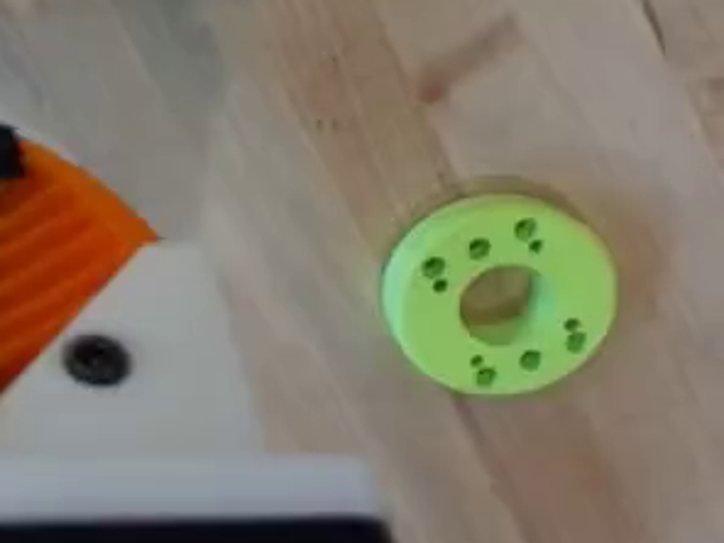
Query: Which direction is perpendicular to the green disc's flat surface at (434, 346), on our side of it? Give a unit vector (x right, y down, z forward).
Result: (0.31, 0.34, -0.89)
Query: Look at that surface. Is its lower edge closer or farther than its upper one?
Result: farther
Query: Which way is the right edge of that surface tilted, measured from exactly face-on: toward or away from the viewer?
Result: away
